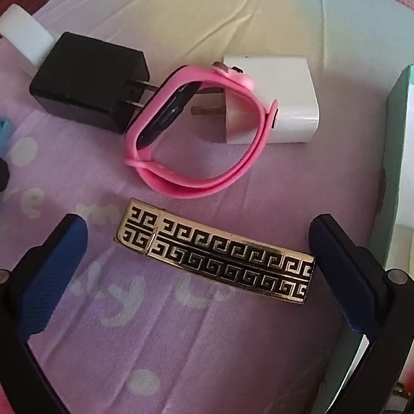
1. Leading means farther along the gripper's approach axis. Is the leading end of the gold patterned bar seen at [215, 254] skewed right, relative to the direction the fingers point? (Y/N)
N
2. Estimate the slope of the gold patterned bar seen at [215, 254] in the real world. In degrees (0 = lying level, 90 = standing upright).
1°
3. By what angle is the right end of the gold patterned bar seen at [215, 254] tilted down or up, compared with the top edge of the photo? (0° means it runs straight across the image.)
20° down
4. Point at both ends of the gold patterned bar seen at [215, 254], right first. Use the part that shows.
[309, 284] and [123, 216]
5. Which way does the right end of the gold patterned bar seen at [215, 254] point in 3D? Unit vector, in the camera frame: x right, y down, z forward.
x=0.93, y=0.35, z=-0.11
